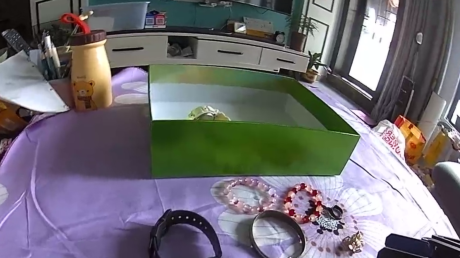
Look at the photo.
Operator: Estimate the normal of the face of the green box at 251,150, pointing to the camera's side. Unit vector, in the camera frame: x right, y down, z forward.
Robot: x=0.28, y=0.53, z=-0.80
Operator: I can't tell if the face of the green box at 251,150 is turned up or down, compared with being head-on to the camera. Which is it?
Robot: down
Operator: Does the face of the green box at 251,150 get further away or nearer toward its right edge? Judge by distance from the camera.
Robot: further away
